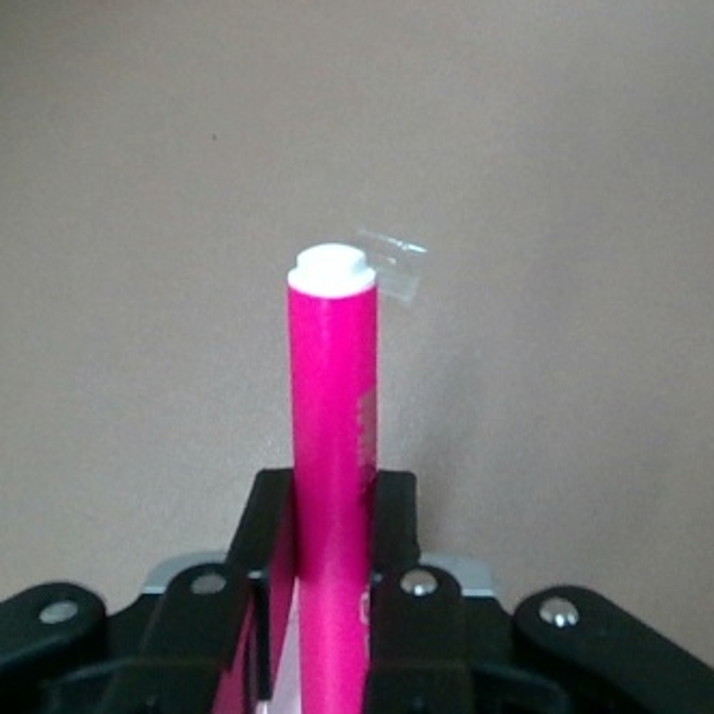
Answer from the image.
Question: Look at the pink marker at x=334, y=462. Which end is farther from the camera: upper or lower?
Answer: lower

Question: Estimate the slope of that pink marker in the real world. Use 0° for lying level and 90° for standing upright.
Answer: 37 degrees

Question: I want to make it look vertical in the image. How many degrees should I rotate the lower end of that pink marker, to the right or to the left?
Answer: turn it 1 degree left

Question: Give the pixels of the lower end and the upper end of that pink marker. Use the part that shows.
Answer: x=338, y=713 and x=331, y=244

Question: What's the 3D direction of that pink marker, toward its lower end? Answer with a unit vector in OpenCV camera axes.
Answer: (0.01, 0.93, 0.37)

